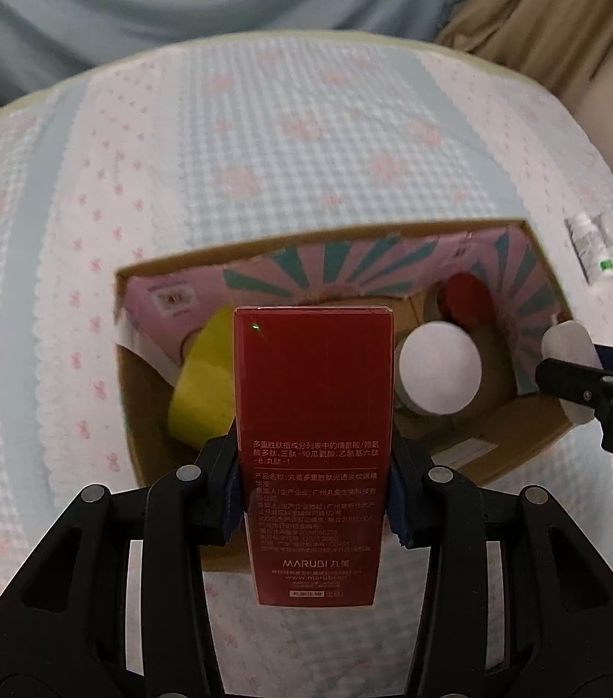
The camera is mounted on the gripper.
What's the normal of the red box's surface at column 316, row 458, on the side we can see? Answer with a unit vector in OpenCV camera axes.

x=-0.04, y=0.05, z=-1.00

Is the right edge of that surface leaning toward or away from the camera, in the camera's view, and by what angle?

1° toward the camera

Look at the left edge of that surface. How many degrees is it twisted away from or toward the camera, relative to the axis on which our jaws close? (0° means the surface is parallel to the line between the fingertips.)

2° away from the camera

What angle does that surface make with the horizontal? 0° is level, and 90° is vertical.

20°

